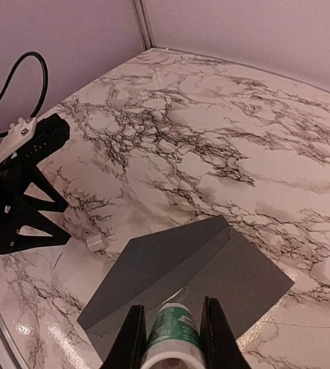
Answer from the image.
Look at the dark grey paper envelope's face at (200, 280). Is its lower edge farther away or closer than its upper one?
closer
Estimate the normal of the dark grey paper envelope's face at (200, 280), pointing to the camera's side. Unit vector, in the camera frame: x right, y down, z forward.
[-0.18, -0.64, -0.75]
